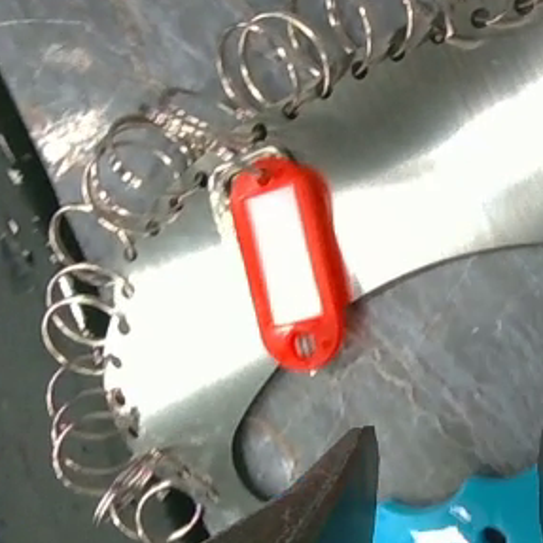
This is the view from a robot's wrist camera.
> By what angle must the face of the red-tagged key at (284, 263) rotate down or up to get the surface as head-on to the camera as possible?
0°
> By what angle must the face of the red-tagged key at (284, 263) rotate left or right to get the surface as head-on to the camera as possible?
turn it right by 30°
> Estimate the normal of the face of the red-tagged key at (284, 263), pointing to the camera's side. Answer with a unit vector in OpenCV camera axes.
(-0.52, 0.02, -0.86)
